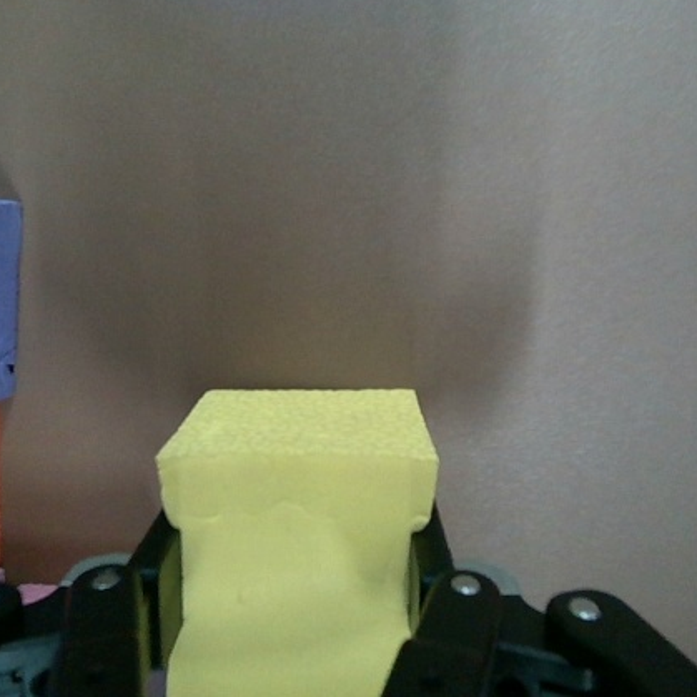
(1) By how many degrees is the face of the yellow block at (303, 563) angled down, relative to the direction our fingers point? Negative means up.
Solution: 1
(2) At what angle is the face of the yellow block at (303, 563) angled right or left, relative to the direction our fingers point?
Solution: 1° right
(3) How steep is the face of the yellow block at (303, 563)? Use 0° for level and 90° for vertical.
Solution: 9°
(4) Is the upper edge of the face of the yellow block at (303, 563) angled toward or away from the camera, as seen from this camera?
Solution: Toward
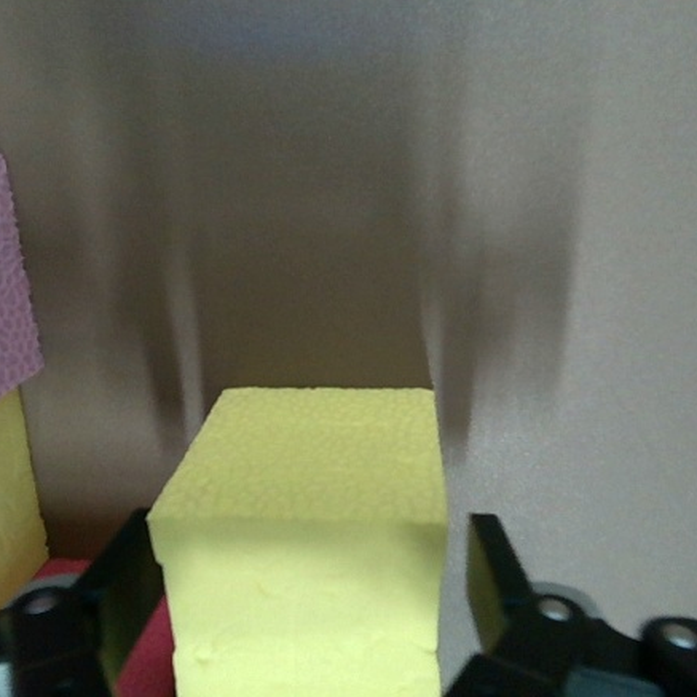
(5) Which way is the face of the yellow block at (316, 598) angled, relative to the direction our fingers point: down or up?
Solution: Down
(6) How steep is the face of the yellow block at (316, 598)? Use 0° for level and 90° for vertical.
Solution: 2°
